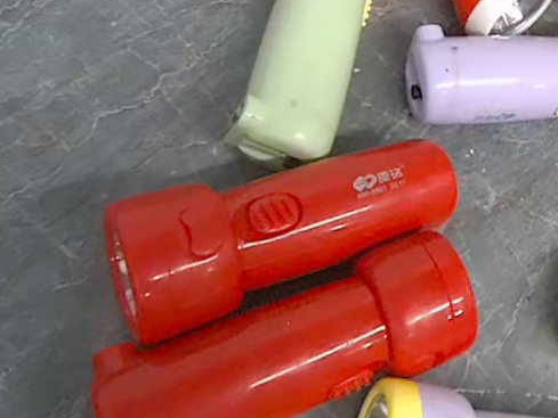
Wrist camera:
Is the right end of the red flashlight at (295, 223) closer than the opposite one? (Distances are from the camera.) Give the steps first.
Ends: right (452, 167); left (114, 287)
Axis, left to right (right, down, forward): [0.90, -0.28, 0.32]
Result: Nope.

